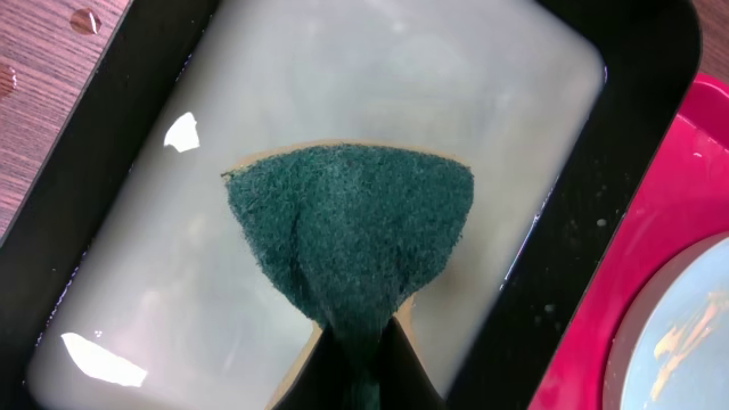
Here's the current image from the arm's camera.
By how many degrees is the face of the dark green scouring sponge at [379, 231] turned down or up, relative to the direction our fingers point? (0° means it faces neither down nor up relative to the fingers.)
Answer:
up by 27 deg
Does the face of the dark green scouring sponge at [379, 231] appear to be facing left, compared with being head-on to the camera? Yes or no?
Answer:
no
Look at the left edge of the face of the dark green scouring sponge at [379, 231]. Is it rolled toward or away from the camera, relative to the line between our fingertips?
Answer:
toward
